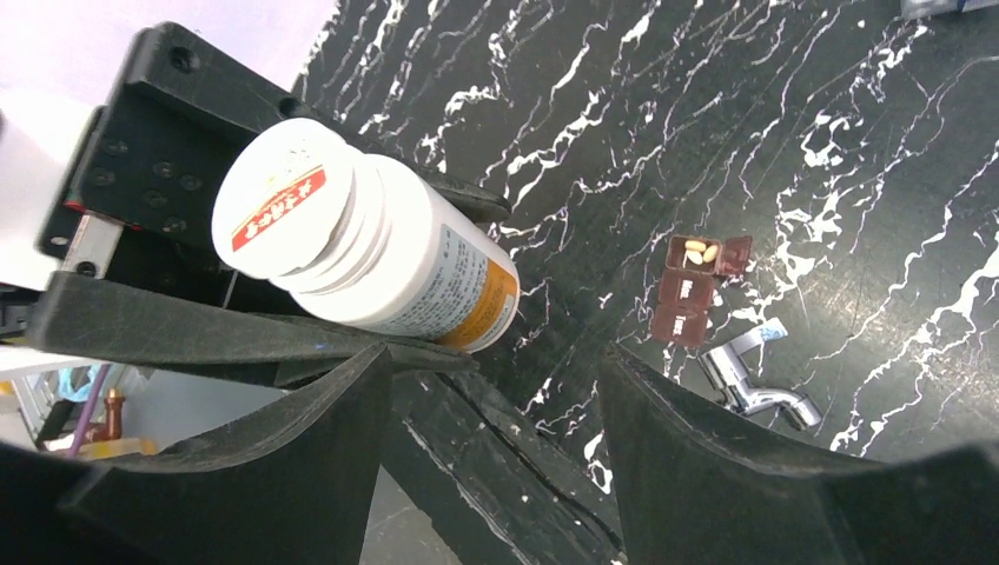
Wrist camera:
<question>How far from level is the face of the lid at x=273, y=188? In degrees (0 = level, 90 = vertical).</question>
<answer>12°.</answer>
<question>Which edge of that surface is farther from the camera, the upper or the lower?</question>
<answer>The upper edge.</answer>
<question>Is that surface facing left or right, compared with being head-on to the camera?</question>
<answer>Left.</answer>
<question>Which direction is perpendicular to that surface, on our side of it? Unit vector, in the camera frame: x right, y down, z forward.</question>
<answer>(-0.42, -0.31, -0.85)</answer>
